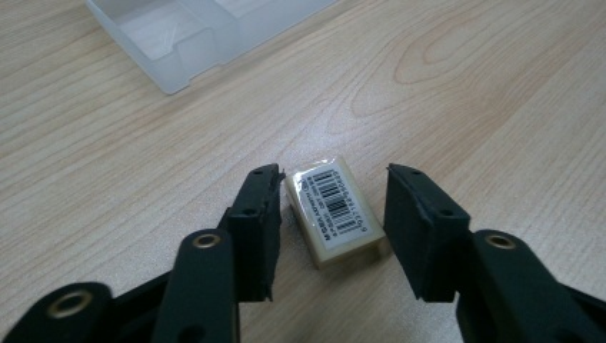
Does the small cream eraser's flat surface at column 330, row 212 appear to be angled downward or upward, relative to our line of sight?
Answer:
upward
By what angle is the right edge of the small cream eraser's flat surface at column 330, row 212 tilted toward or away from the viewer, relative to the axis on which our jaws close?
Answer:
away from the viewer by 1 deg
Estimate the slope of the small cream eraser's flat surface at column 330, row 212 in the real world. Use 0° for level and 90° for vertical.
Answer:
0 deg
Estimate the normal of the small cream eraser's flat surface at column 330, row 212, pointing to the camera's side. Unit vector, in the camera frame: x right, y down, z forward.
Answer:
x=0.01, y=-0.47, z=-0.88
